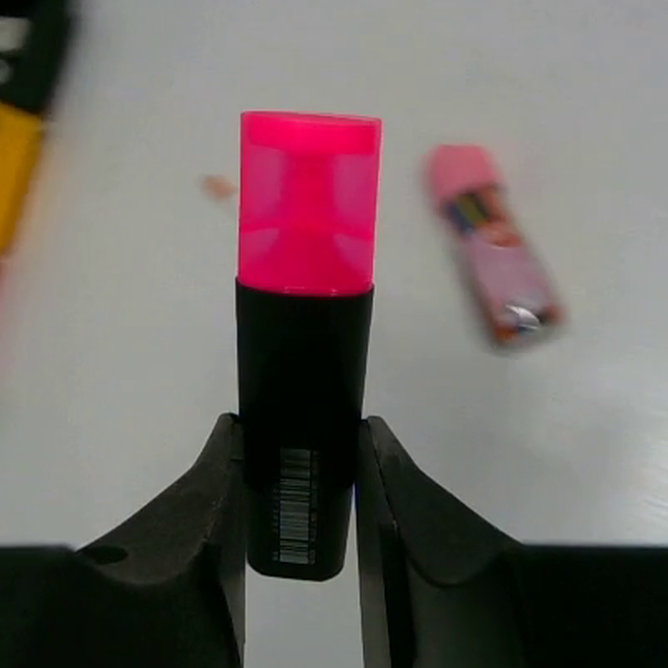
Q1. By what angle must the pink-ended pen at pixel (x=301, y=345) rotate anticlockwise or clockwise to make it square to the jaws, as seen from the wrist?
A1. turn it anticlockwise by 4°

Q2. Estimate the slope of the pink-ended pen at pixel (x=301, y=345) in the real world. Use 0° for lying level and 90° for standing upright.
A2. 28°

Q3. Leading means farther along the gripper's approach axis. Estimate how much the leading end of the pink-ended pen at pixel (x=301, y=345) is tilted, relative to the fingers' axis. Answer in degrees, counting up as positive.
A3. 63

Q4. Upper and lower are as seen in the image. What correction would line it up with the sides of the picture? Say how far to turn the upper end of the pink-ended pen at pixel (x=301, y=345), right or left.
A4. turn it left by 3°

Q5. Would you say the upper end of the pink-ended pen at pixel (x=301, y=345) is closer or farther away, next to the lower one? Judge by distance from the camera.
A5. closer

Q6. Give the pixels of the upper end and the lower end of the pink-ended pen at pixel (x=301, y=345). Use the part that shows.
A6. (x=313, y=114) and (x=290, y=578)

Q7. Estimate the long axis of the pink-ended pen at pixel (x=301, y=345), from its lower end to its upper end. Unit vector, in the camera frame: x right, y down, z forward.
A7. [0.06, -0.93, -0.37]

